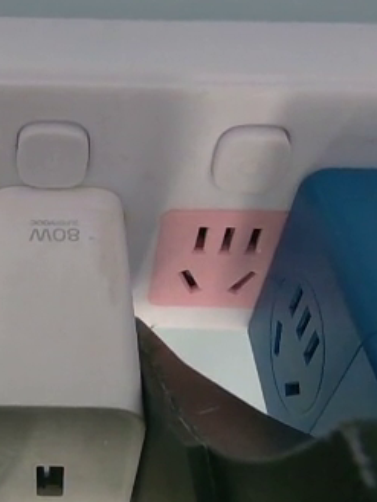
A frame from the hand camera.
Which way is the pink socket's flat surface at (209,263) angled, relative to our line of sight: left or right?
right
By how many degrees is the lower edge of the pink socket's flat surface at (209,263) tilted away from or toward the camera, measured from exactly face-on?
away by 46 degrees
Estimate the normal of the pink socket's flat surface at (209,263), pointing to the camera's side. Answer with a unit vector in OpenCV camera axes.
[0.12, 0.70, -0.71]
